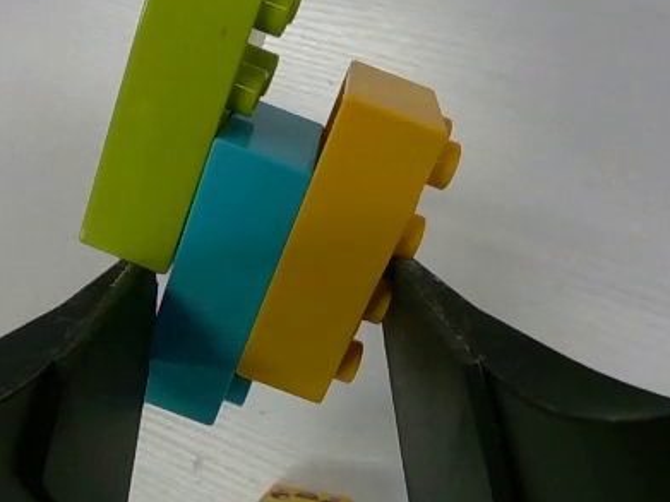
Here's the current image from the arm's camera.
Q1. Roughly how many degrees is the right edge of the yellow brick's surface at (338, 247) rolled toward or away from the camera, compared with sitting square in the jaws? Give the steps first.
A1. Normal (right, down, forward): [-0.01, 0.45, -0.89]
Line between the fingertips: [1.00, -0.01, 0.08]
Result: toward by 5°

